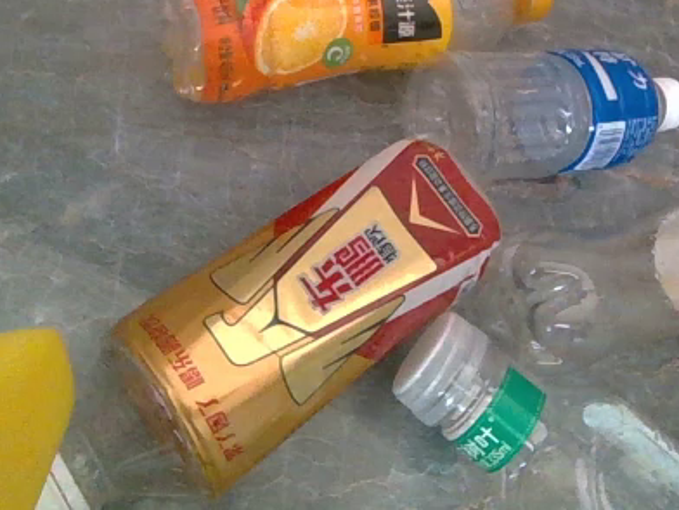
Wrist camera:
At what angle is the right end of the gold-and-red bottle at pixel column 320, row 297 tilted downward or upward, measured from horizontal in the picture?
38 deg up.

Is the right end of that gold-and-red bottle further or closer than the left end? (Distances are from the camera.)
Further.

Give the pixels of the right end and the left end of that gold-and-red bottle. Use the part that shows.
column 472, row 179 and column 147, row 431

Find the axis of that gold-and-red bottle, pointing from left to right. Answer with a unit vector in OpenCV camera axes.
[0.75, -0.54, 0.38]

